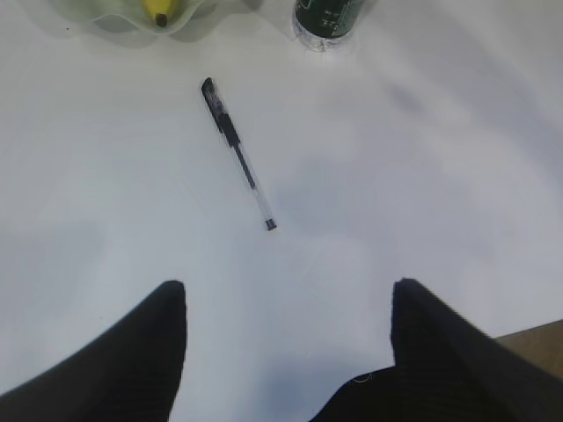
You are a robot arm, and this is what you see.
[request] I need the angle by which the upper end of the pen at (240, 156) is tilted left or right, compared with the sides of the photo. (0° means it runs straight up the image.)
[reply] left by 26°
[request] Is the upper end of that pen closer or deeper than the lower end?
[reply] deeper
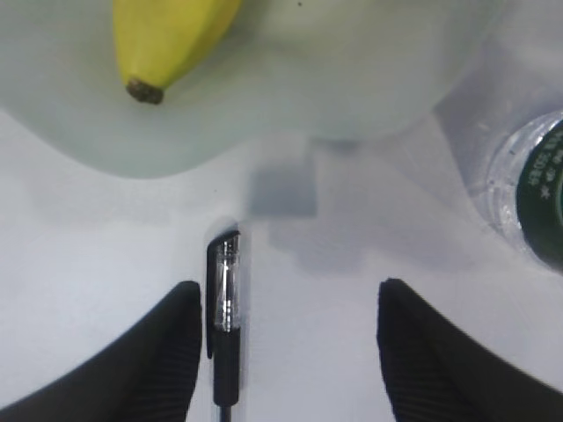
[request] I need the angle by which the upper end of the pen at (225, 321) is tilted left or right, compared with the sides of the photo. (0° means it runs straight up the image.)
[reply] left by 2°
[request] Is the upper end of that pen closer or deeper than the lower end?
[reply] closer
